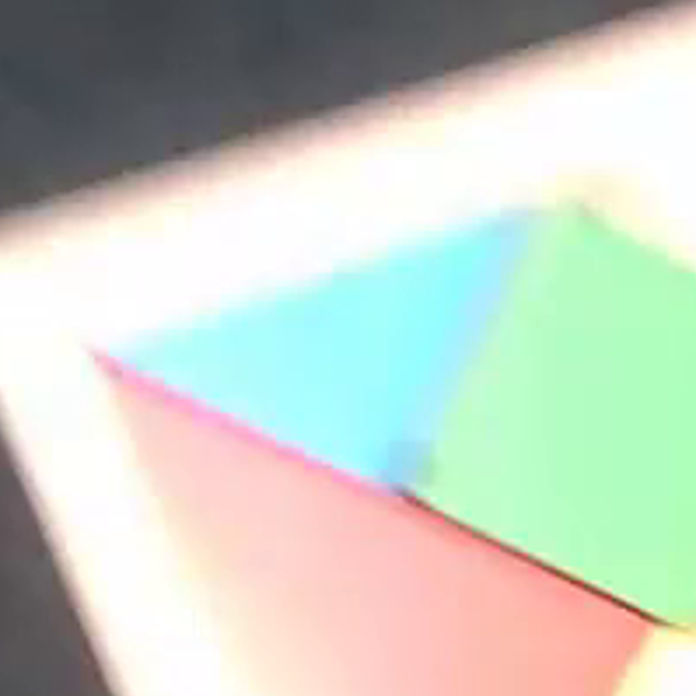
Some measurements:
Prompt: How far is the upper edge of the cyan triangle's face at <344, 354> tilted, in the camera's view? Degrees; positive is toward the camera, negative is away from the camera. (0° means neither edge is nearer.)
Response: 3

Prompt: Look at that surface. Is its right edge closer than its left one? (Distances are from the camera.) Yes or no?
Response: Yes.

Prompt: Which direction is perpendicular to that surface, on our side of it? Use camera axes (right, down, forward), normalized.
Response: [-0.20, 0.04, -0.98]

